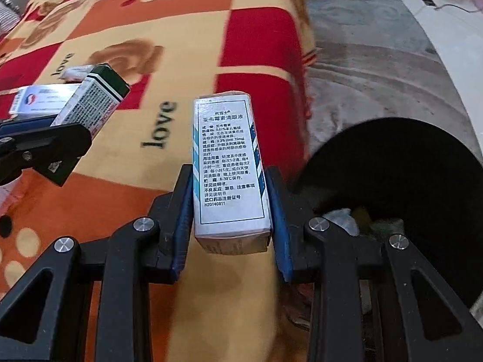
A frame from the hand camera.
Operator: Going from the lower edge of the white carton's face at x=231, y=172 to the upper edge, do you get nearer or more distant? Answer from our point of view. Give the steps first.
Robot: Normal (right, down, forward): [-0.05, -0.44, -0.90]
Result: More distant.
